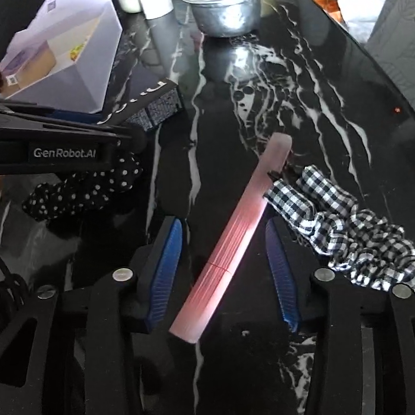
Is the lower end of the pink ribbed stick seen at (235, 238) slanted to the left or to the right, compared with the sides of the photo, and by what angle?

left by 25 deg

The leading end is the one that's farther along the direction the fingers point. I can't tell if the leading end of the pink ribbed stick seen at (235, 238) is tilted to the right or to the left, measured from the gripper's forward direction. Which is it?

right

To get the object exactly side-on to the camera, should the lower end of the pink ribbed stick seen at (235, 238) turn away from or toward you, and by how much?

turn it away from me by 19 deg

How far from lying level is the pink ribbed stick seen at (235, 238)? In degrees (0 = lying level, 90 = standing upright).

1 deg

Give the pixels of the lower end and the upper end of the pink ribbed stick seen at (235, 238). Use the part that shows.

(184, 340) and (282, 132)

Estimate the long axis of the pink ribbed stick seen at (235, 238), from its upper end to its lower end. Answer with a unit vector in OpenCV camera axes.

[-0.45, 0.83, -0.33]

